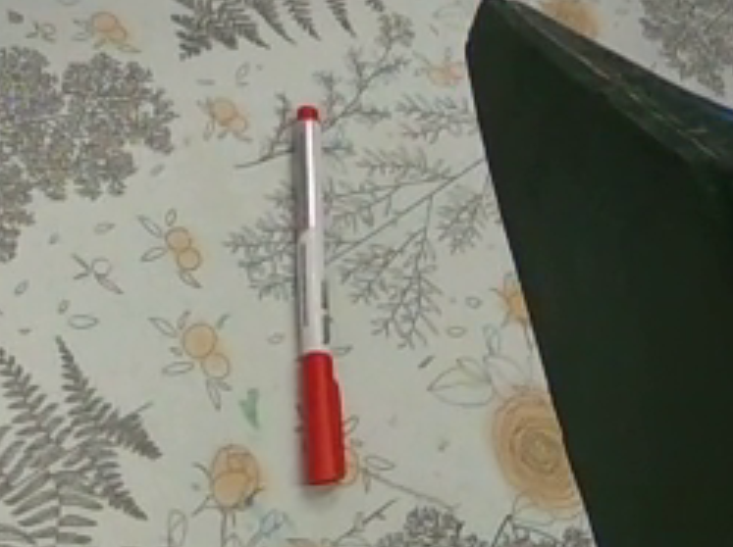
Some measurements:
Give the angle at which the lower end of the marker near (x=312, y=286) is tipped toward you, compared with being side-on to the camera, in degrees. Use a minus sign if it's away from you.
26
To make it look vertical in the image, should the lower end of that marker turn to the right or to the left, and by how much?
Turn it 3° to the left
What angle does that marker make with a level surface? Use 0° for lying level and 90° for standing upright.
1°
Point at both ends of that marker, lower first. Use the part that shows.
(x=322, y=483) and (x=303, y=107)
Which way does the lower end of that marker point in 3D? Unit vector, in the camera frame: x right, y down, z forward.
[0.06, 0.90, -0.43]
